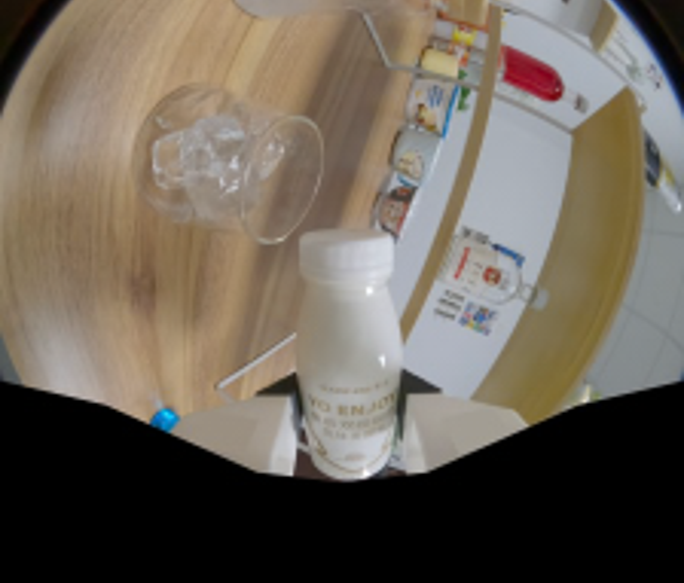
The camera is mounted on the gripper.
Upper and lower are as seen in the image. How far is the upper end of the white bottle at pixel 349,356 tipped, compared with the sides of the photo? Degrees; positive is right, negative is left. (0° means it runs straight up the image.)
-1
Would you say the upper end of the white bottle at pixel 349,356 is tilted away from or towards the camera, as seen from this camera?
towards the camera
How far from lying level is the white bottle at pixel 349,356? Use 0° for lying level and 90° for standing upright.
21 deg
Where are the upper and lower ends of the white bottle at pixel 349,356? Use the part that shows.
347,230 and 350,478
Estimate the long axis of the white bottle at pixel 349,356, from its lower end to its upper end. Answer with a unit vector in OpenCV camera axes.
[-0.02, -0.97, -0.25]
